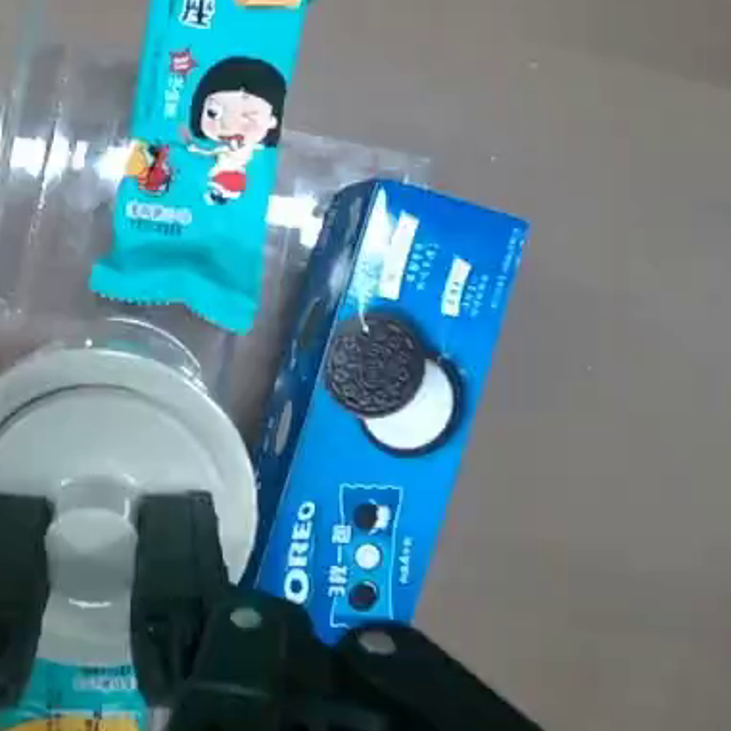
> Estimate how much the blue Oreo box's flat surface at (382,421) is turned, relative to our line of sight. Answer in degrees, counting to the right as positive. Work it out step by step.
Normal (right, down, forward): (0.32, 0.11, -0.94)
Result: 20
